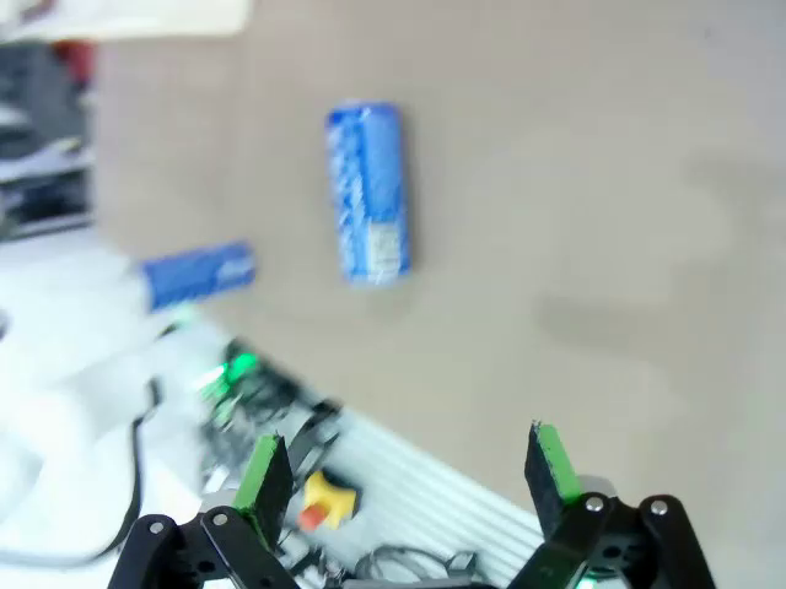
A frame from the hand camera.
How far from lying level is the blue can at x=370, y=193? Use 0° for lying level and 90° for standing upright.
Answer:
1 deg
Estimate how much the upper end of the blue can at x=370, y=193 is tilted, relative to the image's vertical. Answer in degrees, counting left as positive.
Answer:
3
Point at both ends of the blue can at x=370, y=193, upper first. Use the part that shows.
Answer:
x=365, y=102 and x=376, y=284
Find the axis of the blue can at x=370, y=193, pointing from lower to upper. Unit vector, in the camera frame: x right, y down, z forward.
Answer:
(-0.05, -0.96, -0.27)
